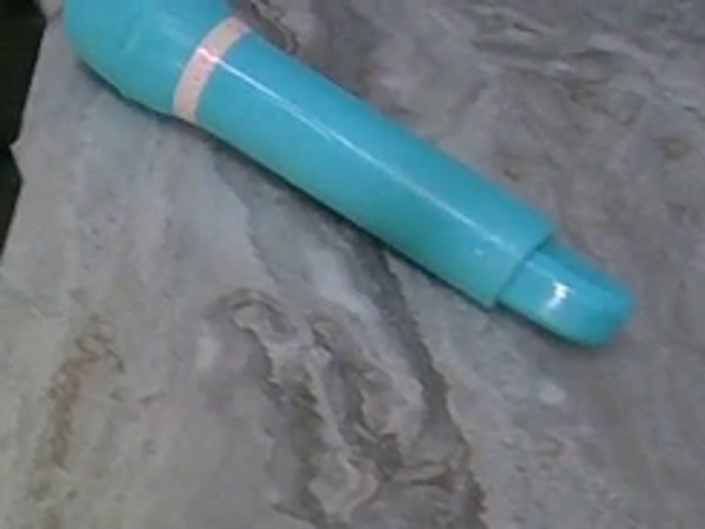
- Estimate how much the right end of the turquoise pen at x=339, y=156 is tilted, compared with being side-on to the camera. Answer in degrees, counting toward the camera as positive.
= 16
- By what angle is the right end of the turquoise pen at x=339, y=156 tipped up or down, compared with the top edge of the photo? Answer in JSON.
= {"direction": "down", "degrees": 30}
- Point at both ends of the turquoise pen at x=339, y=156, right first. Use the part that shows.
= x=625, y=320 and x=67, y=1
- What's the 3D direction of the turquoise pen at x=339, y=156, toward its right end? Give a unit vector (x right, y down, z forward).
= x=0.82, y=0.54, z=-0.20
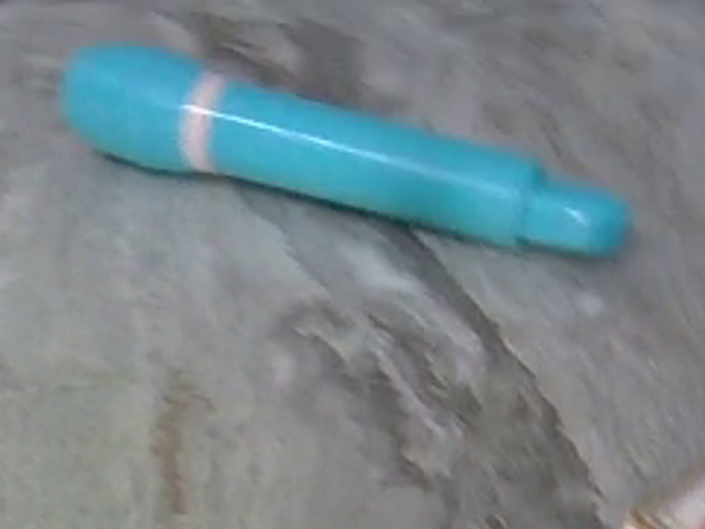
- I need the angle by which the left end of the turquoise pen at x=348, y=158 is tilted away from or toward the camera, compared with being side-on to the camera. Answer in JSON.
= {"direction": "away", "degrees": 20}
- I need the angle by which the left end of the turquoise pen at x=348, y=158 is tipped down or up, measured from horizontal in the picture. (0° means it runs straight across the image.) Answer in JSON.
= {"direction": "up", "degrees": 15}
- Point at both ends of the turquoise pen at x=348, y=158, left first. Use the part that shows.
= x=64, y=85 and x=628, y=232
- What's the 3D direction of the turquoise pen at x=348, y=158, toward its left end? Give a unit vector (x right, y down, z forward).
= x=-0.92, y=-0.26, z=0.30
